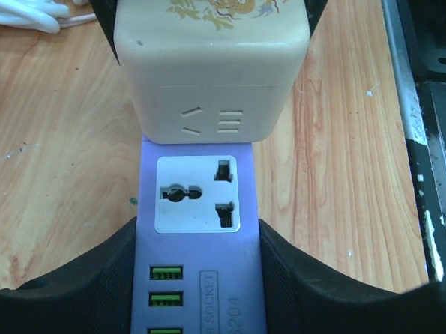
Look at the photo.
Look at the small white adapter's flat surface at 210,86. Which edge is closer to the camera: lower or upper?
upper
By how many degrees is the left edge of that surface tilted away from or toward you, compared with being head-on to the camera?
toward by 3 degrees
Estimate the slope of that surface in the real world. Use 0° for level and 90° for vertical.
87 degrees
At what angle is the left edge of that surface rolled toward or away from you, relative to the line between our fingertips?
toward by 2 degrees
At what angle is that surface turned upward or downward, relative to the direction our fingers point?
down by 17 degrees
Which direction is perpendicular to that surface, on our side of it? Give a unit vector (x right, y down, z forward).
(0.04, 0.90, -0.43)
